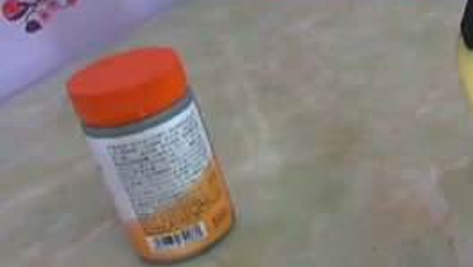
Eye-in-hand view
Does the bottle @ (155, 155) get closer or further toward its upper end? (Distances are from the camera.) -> closer
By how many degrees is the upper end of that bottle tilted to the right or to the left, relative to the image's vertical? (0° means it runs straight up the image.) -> left by 20°
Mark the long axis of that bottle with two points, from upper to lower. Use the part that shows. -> (120, 53) and (191, 256)
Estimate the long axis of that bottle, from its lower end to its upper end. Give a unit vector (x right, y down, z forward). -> x=-0.27, y=-0.86, z=-0.43
